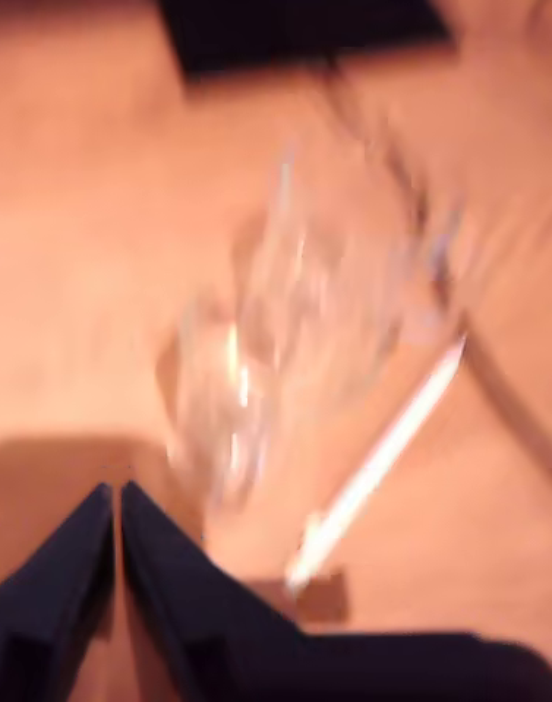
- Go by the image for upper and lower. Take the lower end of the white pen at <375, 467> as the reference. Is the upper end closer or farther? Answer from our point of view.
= Farther.
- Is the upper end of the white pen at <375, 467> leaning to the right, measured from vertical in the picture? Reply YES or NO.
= YES
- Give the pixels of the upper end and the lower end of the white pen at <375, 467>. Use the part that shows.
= <469, 339> and <285, 589>
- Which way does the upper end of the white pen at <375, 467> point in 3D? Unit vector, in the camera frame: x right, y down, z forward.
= [0.55, -0.66, 0.51]
